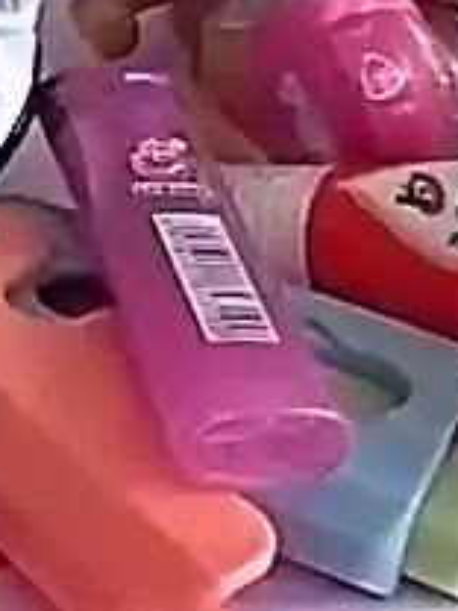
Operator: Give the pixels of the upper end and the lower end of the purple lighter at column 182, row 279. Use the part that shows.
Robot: column 85, row 65 and column 276, row 496
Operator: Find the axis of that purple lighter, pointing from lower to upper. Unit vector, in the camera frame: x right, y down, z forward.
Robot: (-0.27, -0.59, 0.76)
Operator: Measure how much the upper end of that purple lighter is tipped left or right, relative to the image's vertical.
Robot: 24 degrees left
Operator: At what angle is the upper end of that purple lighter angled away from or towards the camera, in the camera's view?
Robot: 52 degrees away
